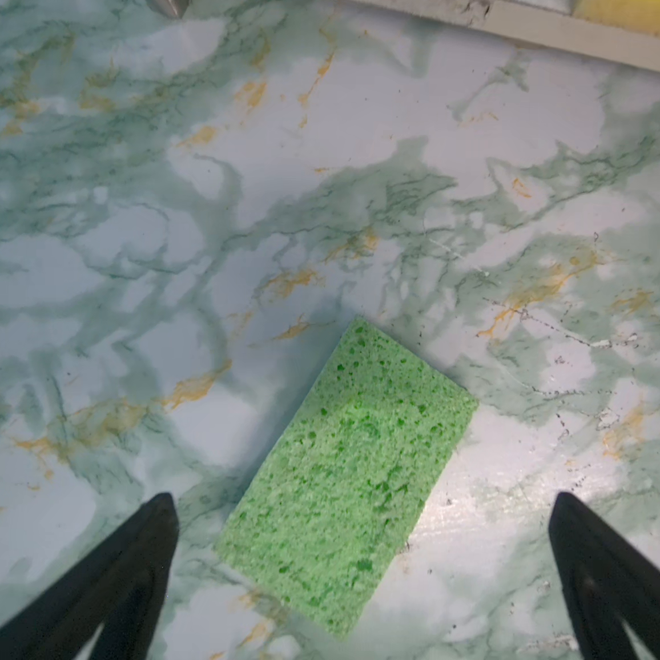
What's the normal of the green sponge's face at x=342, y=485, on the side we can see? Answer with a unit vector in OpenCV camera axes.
x=-0.02, y=0.05, z=-1.00
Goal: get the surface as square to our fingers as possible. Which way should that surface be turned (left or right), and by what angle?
turn it left by 3°
